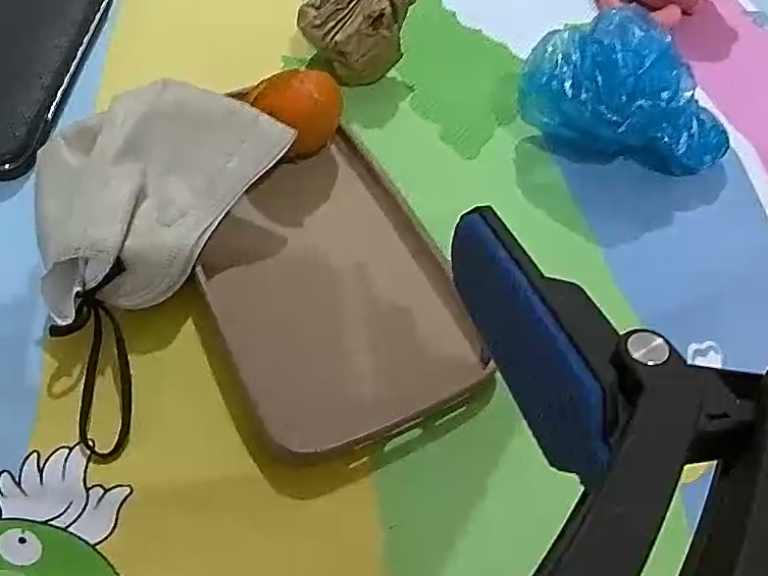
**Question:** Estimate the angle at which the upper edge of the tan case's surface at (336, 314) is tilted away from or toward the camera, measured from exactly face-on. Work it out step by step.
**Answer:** Normal (right, down, forward): x=0.15, y=-0.55, z=-0.82
Result: 31° away from the camera

